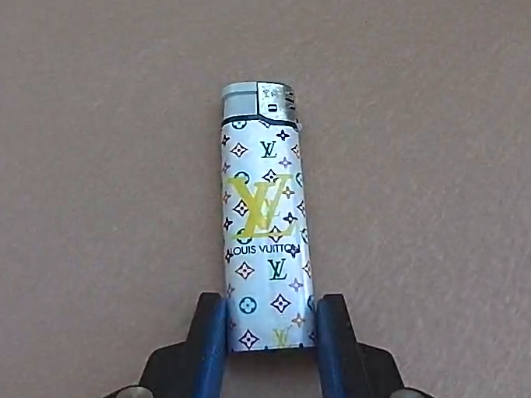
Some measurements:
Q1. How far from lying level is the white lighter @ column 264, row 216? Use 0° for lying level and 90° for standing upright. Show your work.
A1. Ends: upper column 253, row 81; lower column 276, row 351
Axis, lower to upper (right, down, forward): (-0.08, -0.92, 0.38)
Up: (-0.01, -0.41, -0.91)
Result: 2°

